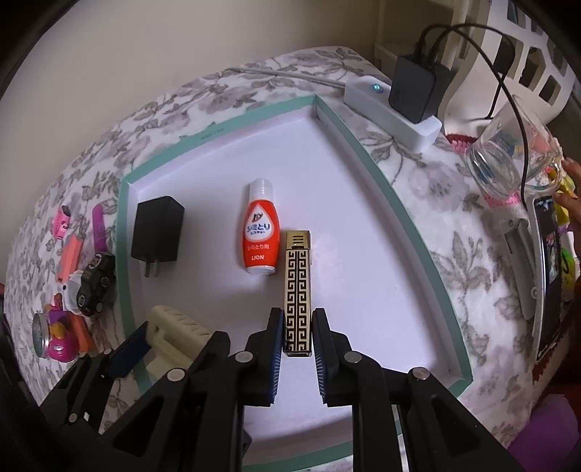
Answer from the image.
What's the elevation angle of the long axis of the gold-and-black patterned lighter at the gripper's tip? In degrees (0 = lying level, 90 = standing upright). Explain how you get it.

Ends: upper [298, 230]; lower [297, 356]
Axis, lower to upper (right, down, forward): (0.01, -0.91, 0.42)
Up: (-0.10, -0.38, -0.92)
Result: 2°

